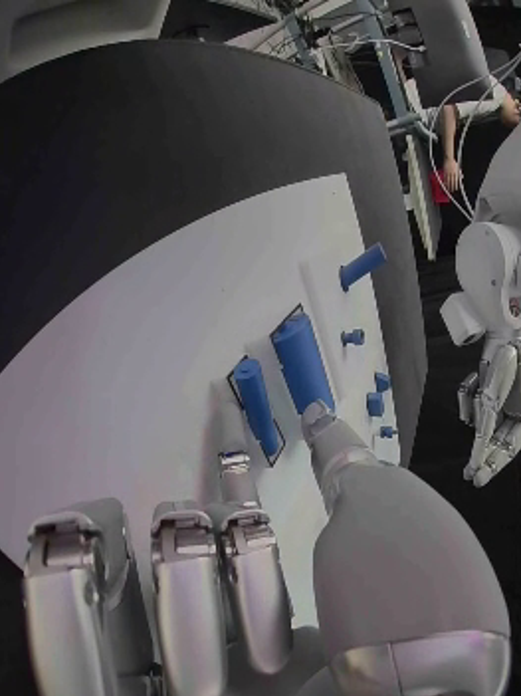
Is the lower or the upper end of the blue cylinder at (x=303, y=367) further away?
lower
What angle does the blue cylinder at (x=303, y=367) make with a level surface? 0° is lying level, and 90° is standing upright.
1°
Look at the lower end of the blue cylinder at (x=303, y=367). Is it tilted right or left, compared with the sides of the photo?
right
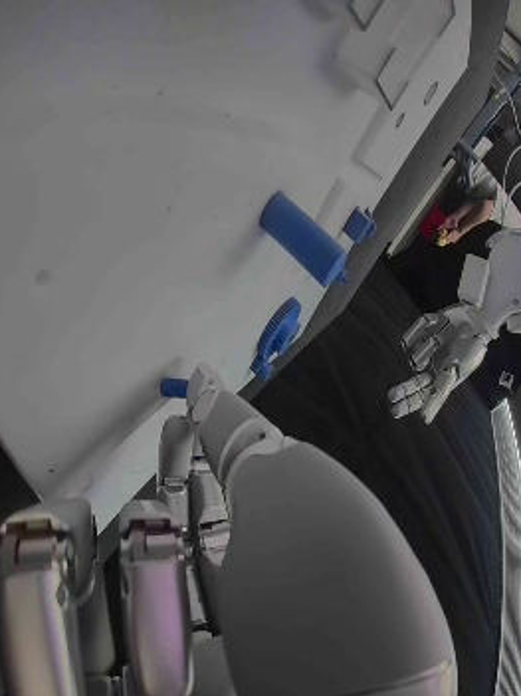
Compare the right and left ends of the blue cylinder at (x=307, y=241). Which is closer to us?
right
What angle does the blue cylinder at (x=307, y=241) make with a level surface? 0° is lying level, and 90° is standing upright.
89°
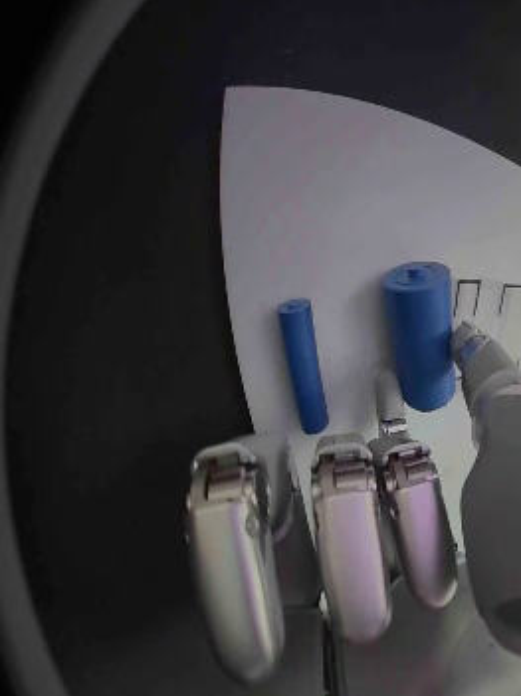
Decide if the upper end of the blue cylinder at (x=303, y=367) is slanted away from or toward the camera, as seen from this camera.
toward
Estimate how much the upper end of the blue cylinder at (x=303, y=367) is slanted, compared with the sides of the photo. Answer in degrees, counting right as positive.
-11
